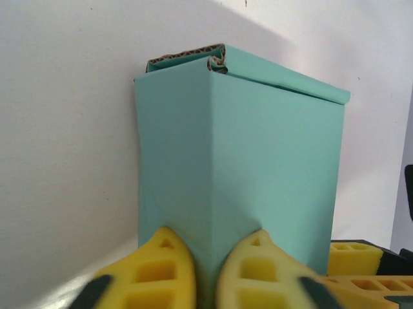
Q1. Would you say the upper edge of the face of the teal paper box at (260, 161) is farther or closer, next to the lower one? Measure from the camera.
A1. closer

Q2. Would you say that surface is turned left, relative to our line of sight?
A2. nope

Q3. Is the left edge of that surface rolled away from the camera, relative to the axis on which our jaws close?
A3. nope

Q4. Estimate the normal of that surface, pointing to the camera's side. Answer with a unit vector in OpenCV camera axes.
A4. [0.71, 0.11, -0.70]

